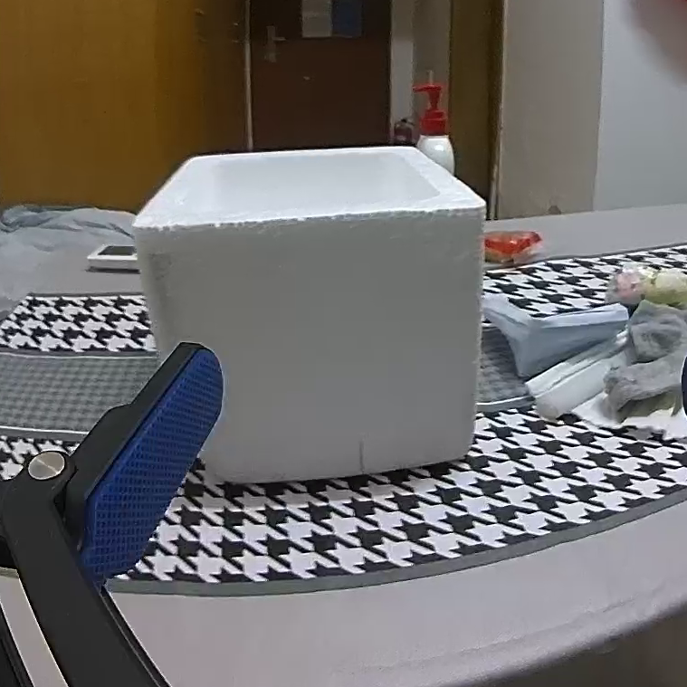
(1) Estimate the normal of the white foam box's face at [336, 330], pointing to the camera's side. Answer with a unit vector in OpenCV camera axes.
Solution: (0.09, 0.49, -0.87)
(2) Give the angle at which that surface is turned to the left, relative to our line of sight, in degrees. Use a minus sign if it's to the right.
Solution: -5
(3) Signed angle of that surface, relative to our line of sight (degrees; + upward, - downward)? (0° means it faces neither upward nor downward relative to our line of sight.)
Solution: -28
